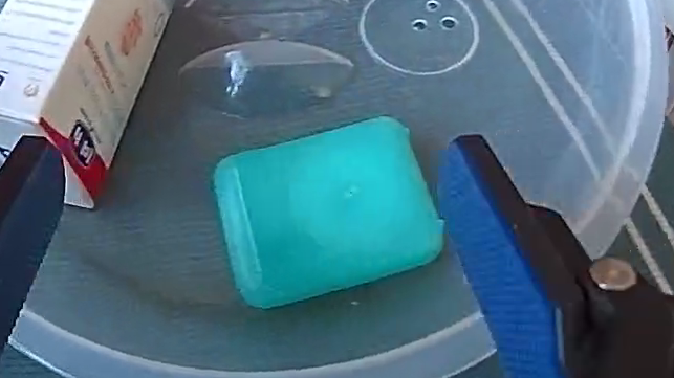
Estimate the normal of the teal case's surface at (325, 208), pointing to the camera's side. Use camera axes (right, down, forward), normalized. x=0.05, y=-0.43, z=-0.90
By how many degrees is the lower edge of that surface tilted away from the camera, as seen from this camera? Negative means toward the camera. -24
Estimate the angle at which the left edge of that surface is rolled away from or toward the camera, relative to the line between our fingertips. 4° away from the camera
